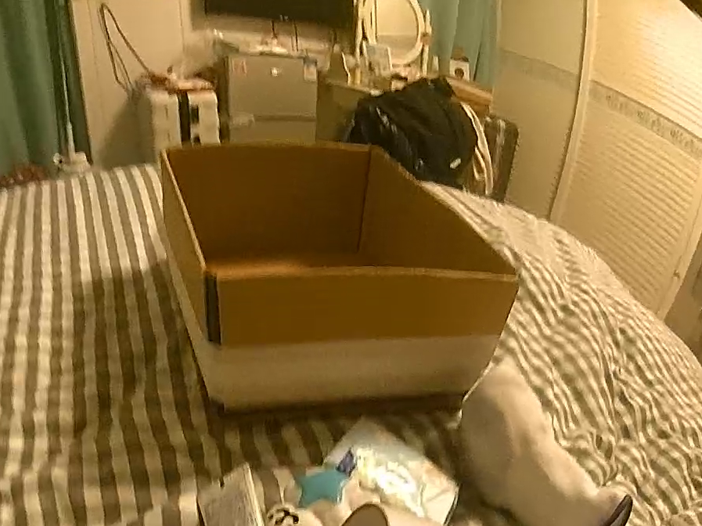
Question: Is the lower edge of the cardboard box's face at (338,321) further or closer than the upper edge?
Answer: further

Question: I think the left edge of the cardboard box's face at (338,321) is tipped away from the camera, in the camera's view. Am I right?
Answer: no

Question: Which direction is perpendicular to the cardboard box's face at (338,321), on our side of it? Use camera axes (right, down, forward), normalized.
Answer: x=0.33, y=0.48, z=-0.81

